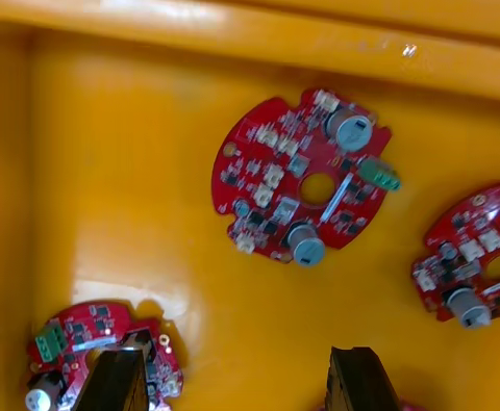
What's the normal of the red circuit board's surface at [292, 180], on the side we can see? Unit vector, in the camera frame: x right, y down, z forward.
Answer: (0.13, 0.43, -0.89)
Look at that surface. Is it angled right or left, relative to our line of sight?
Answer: Right
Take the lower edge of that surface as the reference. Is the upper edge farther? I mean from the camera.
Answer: No
